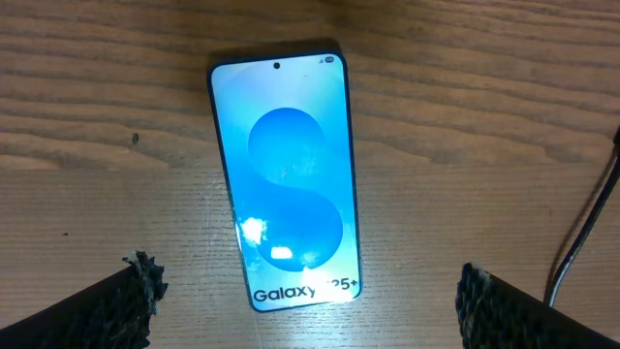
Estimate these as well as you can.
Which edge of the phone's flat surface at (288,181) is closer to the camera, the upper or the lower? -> the upper edge
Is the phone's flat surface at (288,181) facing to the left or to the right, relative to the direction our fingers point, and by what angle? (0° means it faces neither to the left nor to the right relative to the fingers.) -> to the right by 5 degrees
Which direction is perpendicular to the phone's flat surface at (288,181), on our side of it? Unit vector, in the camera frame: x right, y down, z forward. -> (0.08, 0.25, -0.96)
